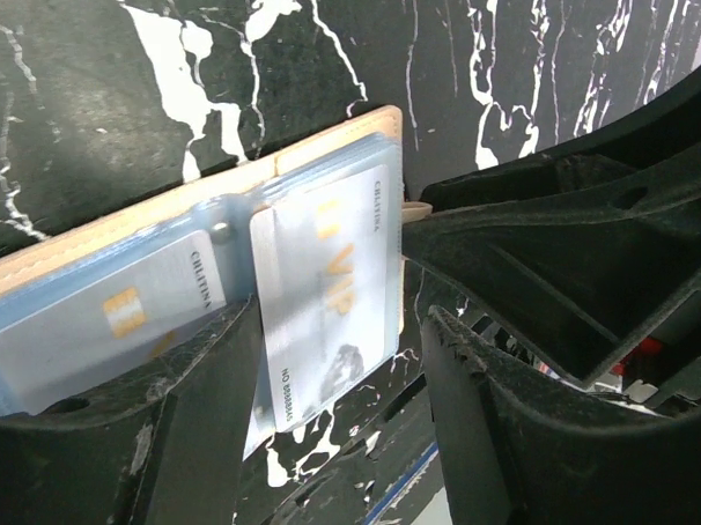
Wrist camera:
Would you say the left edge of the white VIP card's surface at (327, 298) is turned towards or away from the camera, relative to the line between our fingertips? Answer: towards
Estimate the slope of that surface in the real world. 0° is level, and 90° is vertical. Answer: 4°
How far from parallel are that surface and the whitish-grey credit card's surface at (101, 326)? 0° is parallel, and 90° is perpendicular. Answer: 8°
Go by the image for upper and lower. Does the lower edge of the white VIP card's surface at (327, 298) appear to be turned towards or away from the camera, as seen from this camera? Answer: away
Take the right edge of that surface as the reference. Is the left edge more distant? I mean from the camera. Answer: no
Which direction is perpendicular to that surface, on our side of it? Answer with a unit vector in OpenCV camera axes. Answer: [0.67, 0.38, -0.64]
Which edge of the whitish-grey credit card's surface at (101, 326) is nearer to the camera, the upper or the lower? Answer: upper
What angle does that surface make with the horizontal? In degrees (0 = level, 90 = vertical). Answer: 7°
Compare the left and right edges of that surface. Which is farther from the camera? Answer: right
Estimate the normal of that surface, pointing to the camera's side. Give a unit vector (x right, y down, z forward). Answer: [0.71, 0.25, -0.65]
